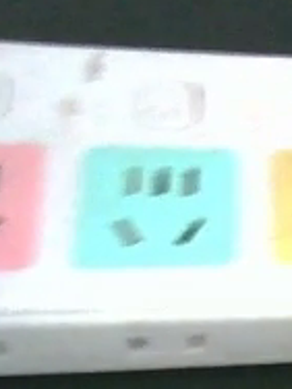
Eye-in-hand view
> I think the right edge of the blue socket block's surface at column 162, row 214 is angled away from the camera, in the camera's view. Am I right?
No.
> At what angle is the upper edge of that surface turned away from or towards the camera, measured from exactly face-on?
34° away.
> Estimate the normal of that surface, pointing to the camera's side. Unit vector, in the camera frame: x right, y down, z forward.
[-0.19, -0.57, -0.80]
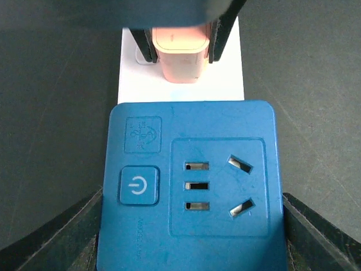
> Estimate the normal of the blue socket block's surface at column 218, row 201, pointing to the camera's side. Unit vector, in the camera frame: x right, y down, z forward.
[-0.10, -0.17, -0.98]
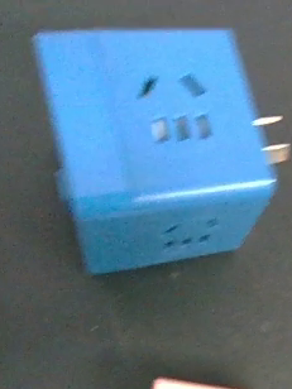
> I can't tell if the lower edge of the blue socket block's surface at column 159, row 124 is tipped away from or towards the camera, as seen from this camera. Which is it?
Towards.
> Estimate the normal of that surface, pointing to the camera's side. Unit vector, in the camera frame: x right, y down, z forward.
[0.06, -0.42, -0.91]
